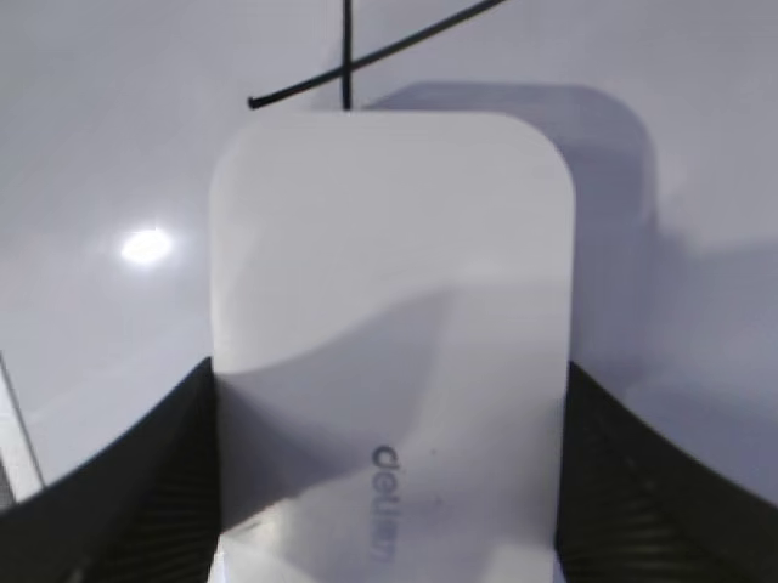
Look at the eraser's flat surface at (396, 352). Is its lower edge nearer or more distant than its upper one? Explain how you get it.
Normal (right, down, forward): (-0.03, 0.14, -0.99)
Result: More distant

